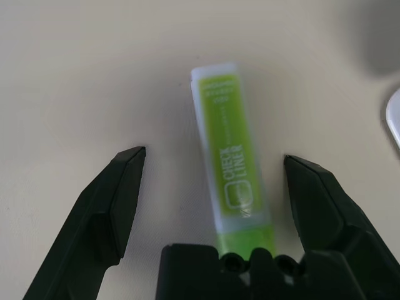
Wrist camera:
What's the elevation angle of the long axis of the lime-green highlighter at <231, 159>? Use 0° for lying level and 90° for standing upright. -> 1°
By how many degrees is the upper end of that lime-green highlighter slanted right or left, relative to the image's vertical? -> 10° left
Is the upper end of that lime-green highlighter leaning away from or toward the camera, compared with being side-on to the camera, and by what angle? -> 2° away
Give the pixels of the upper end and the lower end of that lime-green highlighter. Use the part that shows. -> <213, 64> and <249, 258>
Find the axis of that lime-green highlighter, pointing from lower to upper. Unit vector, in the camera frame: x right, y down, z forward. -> x=-0.17, y=-0.98, z=0.09
